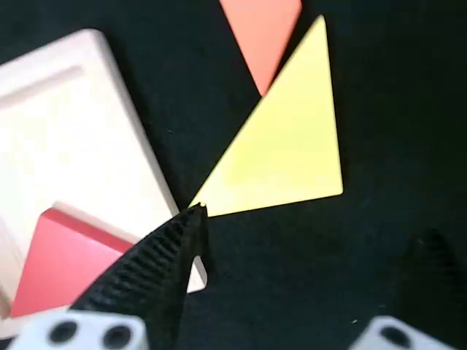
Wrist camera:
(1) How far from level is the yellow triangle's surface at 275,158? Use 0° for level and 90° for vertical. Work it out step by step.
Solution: Normal (right, down, forward): x=-0.04, y=0.36, z=-0.93
Up: x=-0.06, y=0.33, z=-0.94
Result: 2 deg
